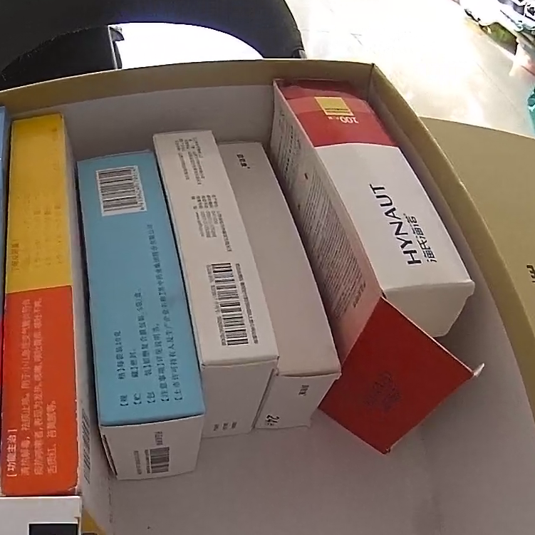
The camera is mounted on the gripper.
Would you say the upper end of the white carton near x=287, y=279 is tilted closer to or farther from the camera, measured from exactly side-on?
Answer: farther
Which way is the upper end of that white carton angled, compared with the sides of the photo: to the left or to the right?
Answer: left
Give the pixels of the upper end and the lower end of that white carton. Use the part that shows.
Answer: x=242, y=139 and x=317, y=424
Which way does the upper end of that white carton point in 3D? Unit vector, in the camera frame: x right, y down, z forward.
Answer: (-0.19, -0.81, 0.55)
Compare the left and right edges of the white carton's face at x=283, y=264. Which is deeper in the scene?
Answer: right
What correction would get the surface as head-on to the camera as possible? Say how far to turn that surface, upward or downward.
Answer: turn it down by 39 deg
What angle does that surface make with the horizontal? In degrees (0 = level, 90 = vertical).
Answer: 4 deg
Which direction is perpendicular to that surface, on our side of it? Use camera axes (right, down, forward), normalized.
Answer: (0.20, -0.61, -0.77)
